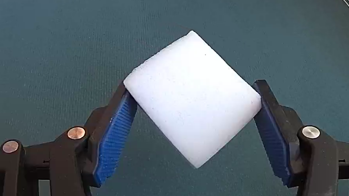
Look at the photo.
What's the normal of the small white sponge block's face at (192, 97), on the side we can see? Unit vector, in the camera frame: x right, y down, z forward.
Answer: x=0.04, y=-0.28, z=-0.96
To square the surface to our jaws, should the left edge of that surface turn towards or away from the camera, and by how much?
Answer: turn it 6 degrees away from the camera
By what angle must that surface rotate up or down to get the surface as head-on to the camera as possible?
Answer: turn it 17 degrees down
